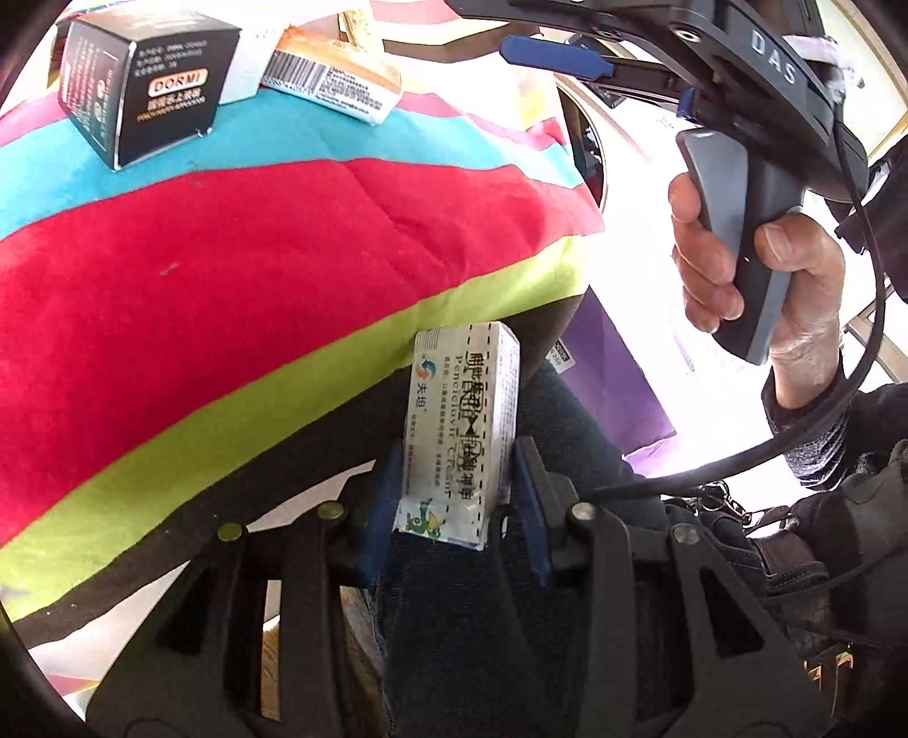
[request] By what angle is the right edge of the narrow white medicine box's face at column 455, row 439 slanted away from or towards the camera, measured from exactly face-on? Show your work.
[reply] Normal (right, down, forward): (-0.45, -0.29, -0.85)
Result: Towards by 27°.
